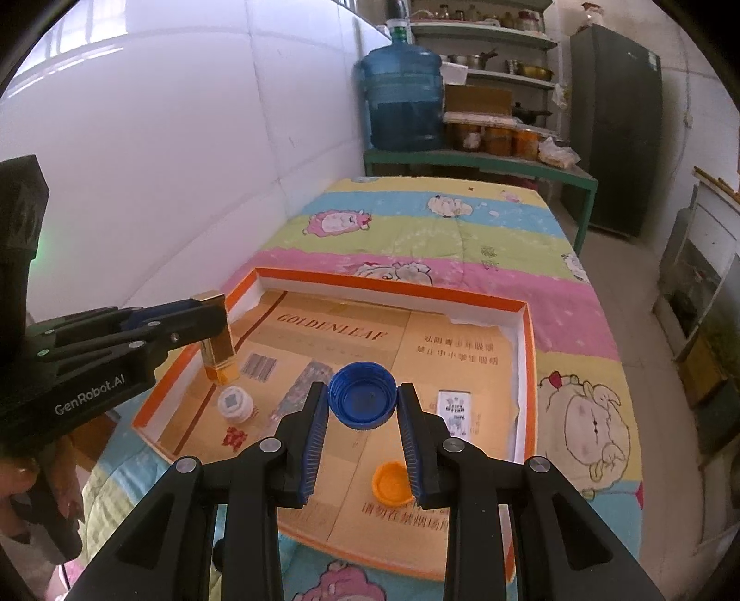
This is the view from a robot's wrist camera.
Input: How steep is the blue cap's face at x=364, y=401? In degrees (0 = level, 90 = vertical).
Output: 16 degrees
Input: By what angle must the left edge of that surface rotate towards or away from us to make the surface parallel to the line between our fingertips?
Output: turn it towards us by 11 degrees
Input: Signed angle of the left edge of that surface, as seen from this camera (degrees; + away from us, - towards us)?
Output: 11
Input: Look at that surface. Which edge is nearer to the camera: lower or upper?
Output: lower
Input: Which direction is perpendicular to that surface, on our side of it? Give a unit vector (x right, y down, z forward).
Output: [-0.17, -0.55, -0.82]
